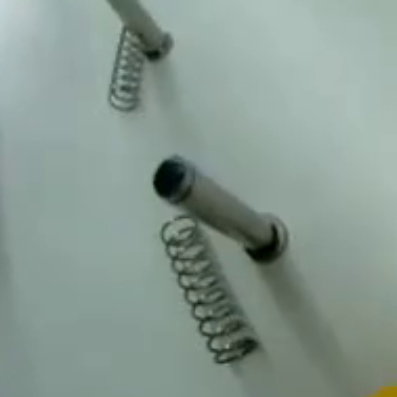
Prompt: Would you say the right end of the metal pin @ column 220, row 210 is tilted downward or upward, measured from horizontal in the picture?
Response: down

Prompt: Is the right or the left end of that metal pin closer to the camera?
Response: left

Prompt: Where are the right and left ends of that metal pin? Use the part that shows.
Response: column 284, row 252 and column 159, row 166

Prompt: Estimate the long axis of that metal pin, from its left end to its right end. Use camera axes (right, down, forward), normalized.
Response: [0.52, 0.33, 0.79]

